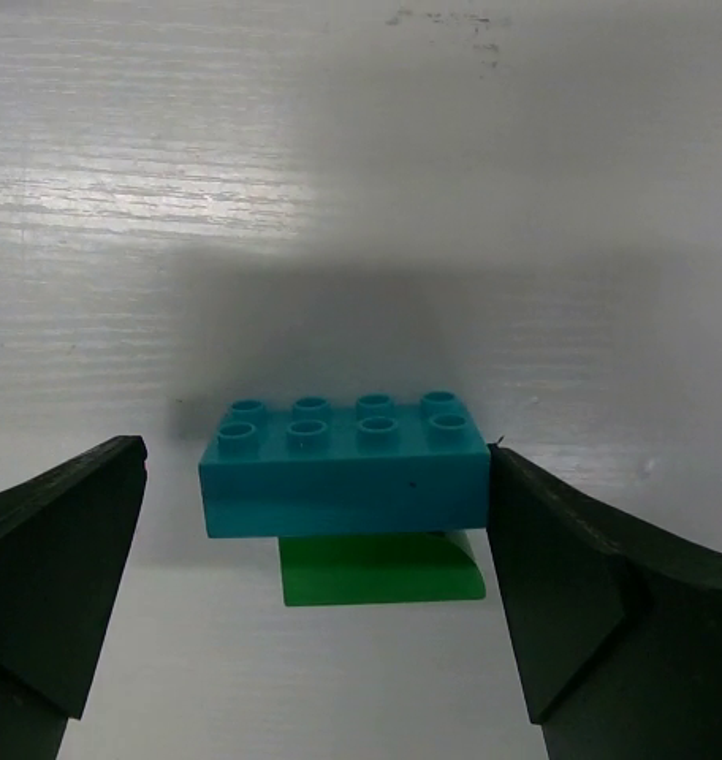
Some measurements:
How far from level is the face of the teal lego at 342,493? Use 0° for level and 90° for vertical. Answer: 3 degrees.
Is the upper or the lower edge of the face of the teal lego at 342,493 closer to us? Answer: The upper edge.
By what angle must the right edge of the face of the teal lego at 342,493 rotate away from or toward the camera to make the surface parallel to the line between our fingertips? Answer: Turn it away from the camera by 1 degree.
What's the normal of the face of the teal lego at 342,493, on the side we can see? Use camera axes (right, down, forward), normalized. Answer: (0.02, 0.25, -0.97)
